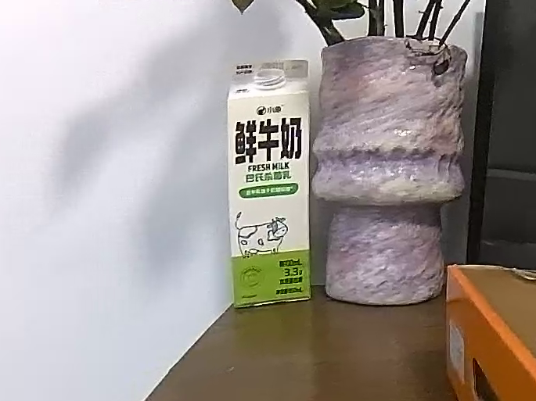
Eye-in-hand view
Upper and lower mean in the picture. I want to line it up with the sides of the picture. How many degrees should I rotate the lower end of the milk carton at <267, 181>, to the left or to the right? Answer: turn it left by 1°
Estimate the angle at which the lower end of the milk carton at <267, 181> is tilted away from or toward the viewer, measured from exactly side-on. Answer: away by 2°
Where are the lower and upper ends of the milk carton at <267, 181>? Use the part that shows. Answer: <273, 302> and <268, 62>
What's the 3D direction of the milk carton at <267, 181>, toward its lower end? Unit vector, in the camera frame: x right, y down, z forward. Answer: [0.07, 1.00, 0.06]
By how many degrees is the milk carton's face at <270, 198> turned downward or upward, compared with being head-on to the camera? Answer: down by 4°
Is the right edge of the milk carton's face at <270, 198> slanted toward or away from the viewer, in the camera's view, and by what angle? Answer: away by 1°
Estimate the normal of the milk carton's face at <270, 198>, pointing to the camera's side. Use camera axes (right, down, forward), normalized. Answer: [0.01, 0.06, -1.00]
